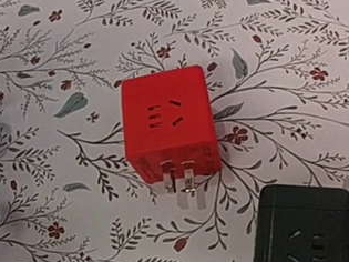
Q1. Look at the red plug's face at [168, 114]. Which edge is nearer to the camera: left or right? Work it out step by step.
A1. Normal (right, down, forward): (-0.17, -0.42, -0.89)
Result: Right

